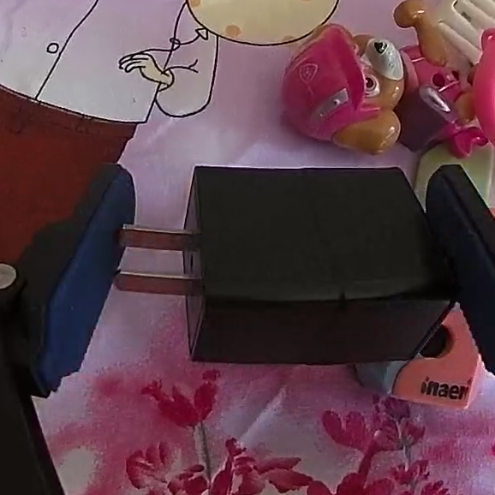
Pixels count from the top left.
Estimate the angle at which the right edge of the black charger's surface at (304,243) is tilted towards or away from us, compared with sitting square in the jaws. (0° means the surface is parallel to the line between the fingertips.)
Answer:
3 deg away from us
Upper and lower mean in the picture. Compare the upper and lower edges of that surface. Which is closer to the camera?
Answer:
The lower edge
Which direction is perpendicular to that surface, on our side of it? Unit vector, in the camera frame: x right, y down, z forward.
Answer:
[0.03, -0.48, -0.87]
